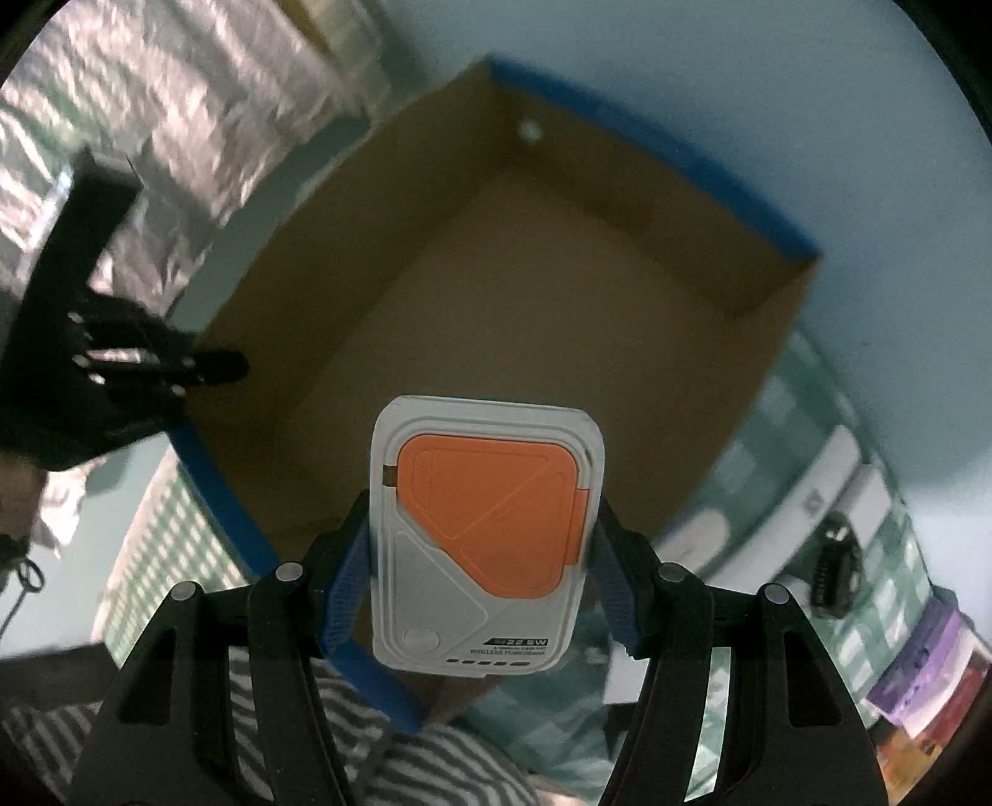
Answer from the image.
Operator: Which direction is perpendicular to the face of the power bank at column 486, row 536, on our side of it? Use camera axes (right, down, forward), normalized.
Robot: (0.04, 0.03, -1.00)
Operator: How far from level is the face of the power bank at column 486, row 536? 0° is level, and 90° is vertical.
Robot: 12 deg.
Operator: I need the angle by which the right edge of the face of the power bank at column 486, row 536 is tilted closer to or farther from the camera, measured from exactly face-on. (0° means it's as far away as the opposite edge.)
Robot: Farther by 1 deg.
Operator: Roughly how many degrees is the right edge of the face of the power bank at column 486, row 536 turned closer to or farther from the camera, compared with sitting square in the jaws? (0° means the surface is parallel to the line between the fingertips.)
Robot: Farther by 1 deg.
